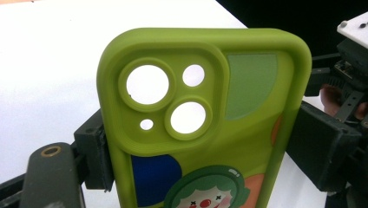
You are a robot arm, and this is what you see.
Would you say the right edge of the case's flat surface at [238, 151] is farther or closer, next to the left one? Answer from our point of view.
farther

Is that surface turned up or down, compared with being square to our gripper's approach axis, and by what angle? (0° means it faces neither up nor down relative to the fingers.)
7° down

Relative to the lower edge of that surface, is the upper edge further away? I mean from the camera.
no

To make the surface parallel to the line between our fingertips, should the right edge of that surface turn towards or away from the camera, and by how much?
turn it 14° towards the camera

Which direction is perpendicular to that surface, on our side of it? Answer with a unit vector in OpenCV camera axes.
(0.23, 0.40, -0.89)

